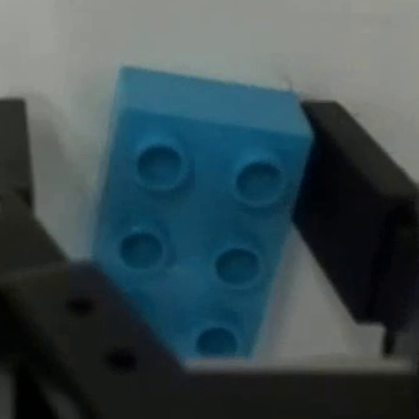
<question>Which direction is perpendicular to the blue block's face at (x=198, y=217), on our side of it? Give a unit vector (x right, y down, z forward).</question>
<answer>(0.08, 0.44, -0.89)</answer>
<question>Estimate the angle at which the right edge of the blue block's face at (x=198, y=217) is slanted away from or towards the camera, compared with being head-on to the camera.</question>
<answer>away by 4 deg</answer>
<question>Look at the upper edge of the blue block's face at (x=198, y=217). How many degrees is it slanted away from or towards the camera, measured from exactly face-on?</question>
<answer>towards by 27 deg</answer>
